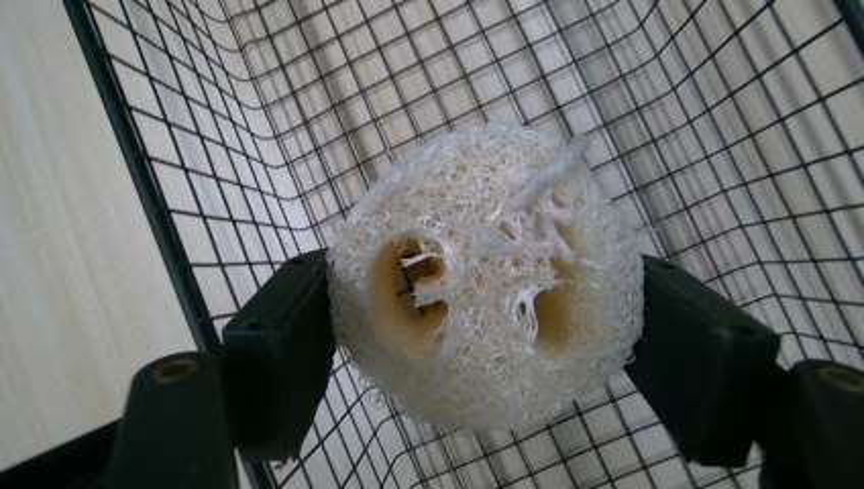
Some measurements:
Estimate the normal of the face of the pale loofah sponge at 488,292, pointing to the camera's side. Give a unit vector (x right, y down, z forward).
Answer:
x=-0.05, y=0.15, z=-0.99
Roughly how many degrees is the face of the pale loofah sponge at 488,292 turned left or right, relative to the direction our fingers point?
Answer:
3° left
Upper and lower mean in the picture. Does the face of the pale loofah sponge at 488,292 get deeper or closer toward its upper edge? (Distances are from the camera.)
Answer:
Closer
